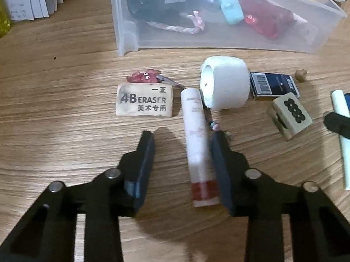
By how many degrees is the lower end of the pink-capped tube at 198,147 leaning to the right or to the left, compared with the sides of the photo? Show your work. Ends: lower 206,206; upper 189,87
Result: to the right by 8°
